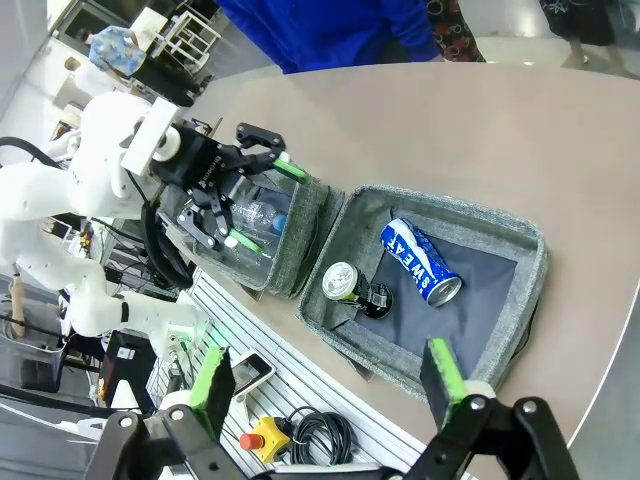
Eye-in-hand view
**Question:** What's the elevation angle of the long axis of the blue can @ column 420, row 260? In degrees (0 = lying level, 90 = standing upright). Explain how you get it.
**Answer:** Ends: lower column 450, row 299; upper column 390, row 222
Axis, upper to lower (right, down, forward): x=0.42, y=0.68, z=-0.60
Up: x=-0.62, y=-0.35, z=-0.70
Result: 4 degrees

